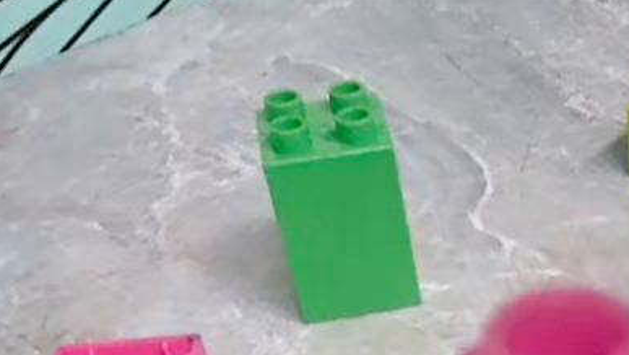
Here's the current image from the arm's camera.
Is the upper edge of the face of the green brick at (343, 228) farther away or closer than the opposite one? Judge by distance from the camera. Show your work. Normal (right, down, forward): x=0.03, y=0.37, z=-0.93
Result: closer
